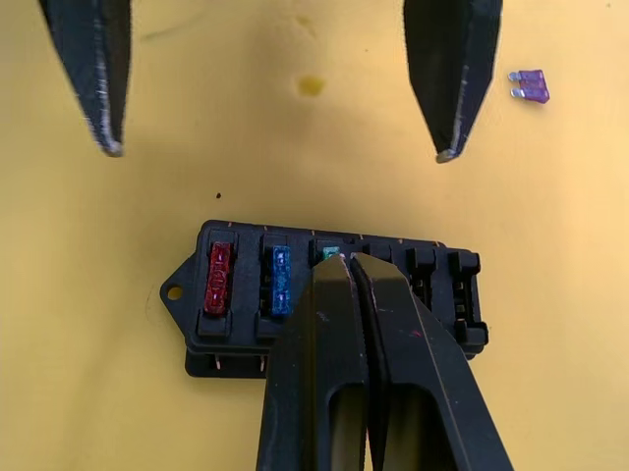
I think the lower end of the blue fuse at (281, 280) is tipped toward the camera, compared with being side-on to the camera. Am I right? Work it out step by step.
Ends: lower (281, 315); upper (281, 245)
Axis, upper to lower (right, down, forward): x=0.03, y=0.92, z=-0.39
Result: Yes.

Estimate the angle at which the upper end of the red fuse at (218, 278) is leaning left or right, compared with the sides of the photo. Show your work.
Ends: upper (223, 242); lower (213, 316)
Result: 8° right.

